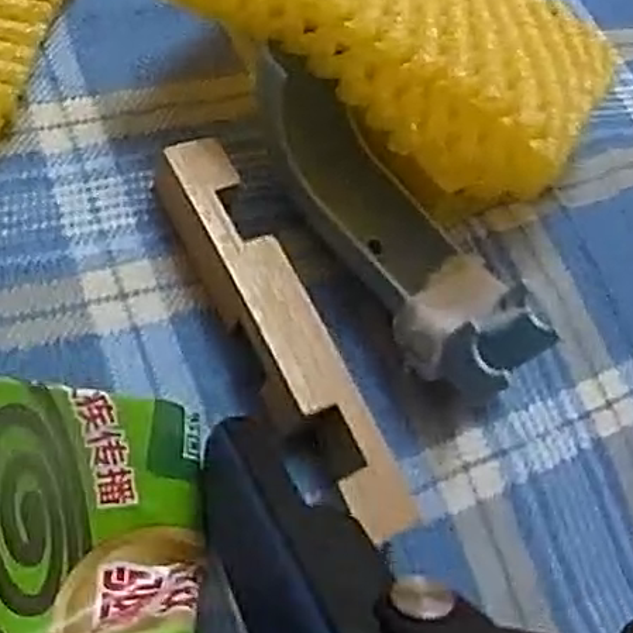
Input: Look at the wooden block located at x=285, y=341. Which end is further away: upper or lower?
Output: The upper end.
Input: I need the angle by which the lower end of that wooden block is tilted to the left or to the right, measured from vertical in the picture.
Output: To the right by 33°.
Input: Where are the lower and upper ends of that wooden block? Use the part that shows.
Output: x=402, y=531 and x=160, y=153
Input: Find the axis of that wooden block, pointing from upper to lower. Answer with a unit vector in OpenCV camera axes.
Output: [0.55, 0.79, -0.27]
